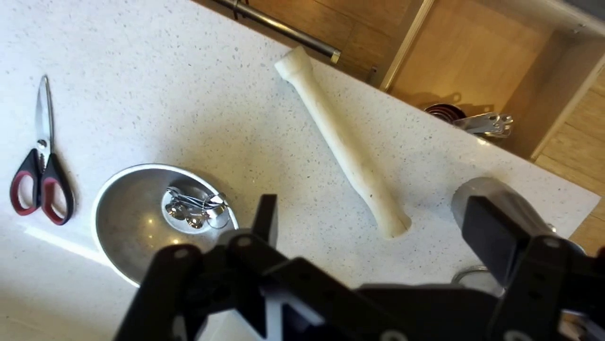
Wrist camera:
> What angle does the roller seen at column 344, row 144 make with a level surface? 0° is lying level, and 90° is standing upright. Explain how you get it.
Ends: lower column 401, row 234; upper column 286, row 53
Axis, upper to lower (right, down, forward): [0.55, 0.83, 0.10]
Up: [-0.08, 0.37, -0.93]
Result: 9°
